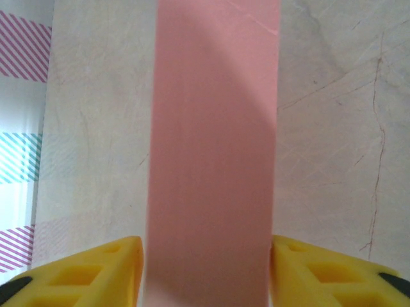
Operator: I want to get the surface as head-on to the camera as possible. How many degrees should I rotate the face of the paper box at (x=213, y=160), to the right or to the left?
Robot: 0 degrees
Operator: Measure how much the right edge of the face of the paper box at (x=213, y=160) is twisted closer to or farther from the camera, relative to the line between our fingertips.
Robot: closer by 3 degrees
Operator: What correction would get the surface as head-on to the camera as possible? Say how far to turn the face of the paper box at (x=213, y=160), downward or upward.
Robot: turn it up by 1 degree
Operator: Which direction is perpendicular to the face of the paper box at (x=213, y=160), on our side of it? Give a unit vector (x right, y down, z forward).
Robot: [-0.03, 0.00, -1.00]
